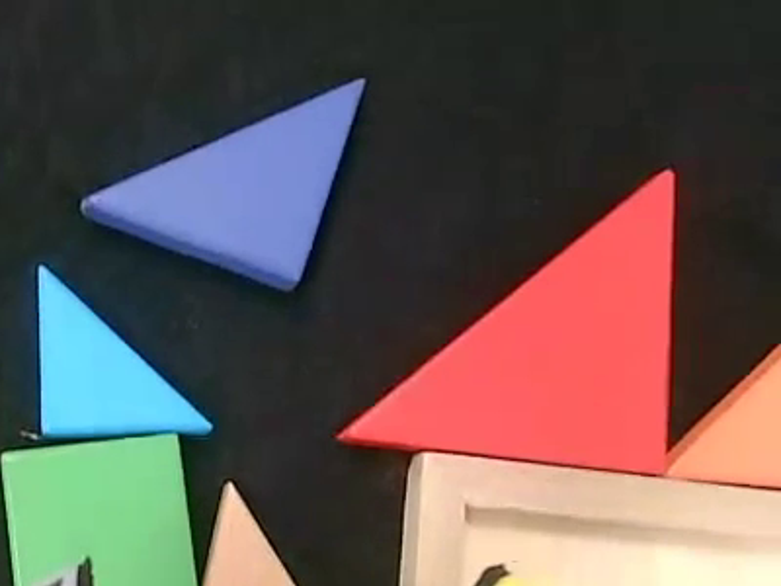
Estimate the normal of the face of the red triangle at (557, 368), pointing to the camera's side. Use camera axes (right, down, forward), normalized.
(0.33, -0.29, -0.90)
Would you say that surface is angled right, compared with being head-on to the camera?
yep
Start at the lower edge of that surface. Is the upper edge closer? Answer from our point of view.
nope
